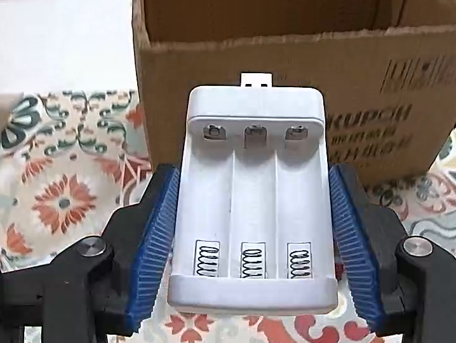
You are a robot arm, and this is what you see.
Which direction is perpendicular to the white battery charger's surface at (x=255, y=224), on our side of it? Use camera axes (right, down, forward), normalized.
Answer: [-0.03, -0.46, -0.89]
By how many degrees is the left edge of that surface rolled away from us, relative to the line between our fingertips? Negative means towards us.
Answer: 0
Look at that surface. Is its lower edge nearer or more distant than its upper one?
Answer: Nearer
